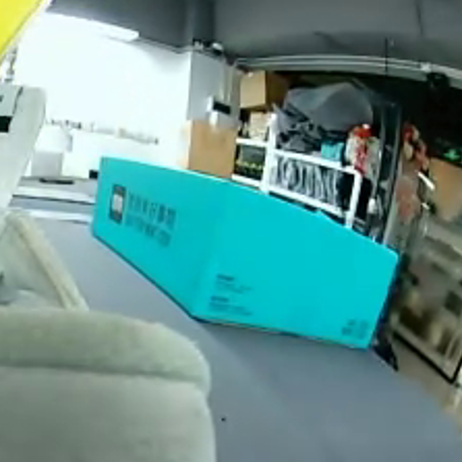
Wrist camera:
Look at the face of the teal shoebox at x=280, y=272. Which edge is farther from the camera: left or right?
The right edge.
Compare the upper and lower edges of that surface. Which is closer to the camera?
The upper edge.
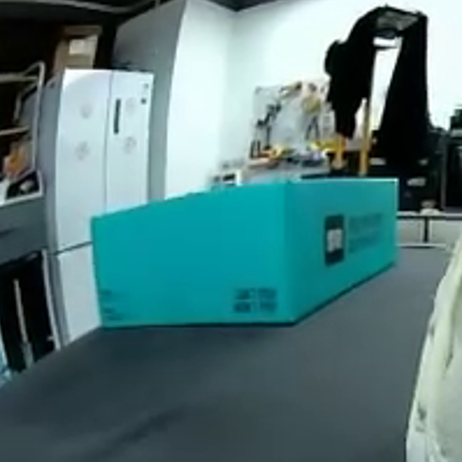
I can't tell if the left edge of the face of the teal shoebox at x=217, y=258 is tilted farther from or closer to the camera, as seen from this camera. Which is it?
Farther from the camera.
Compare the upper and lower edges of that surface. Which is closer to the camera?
The upper edge.
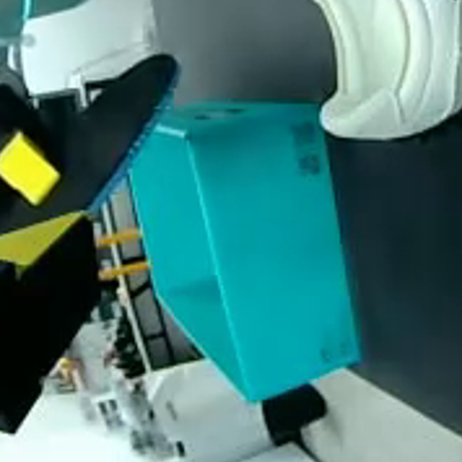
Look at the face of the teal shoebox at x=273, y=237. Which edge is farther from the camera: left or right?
The right edge.
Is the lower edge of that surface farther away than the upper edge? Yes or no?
Yes.
